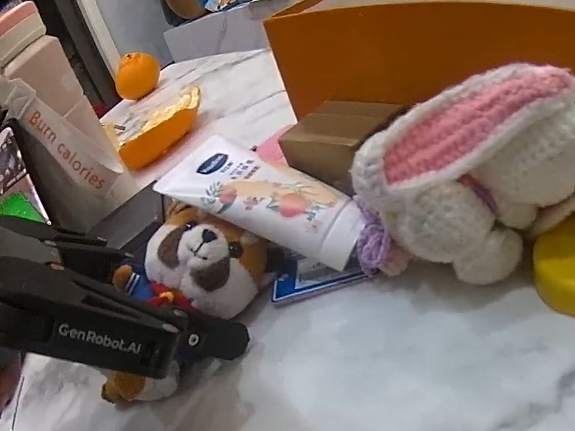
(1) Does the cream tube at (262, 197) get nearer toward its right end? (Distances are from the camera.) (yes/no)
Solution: yes
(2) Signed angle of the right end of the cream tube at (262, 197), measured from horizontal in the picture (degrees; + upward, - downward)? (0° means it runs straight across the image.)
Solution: -25
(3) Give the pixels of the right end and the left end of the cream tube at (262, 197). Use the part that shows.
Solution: (357, 243) and (169, 155)
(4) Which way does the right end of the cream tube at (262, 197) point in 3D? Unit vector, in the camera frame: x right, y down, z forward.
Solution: (0.84, 0.43, -0.34)
